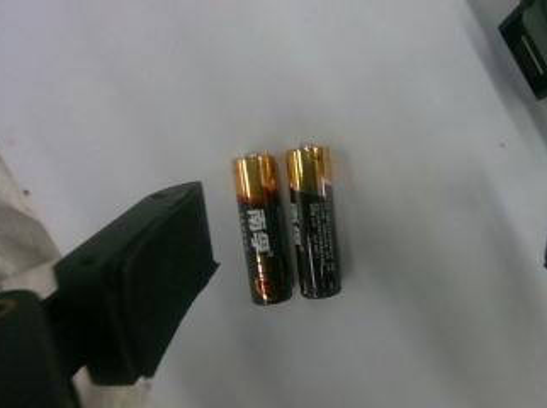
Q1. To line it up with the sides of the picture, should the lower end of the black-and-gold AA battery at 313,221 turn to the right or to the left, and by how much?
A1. turn it 5 deg left

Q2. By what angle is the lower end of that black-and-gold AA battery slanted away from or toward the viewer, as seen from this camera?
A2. 8 deg away

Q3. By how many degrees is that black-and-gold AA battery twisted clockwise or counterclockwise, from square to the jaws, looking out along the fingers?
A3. 5 deg CCW

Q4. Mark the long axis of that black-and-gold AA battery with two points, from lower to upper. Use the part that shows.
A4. 320,298 and 306,145

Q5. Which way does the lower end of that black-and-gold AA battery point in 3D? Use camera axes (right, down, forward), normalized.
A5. x=0.10, y=0.99, z=0.07

